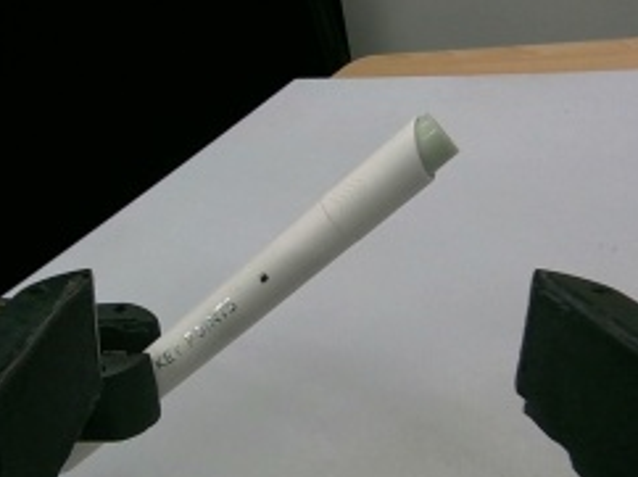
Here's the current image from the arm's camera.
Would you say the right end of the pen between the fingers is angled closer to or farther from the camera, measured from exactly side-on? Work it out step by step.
Ends: right (446, 132); left (144, 381)
Axis, left to right (right, down, forward): x=0.74, y=-0.61, z=-0.30
Result: Closer
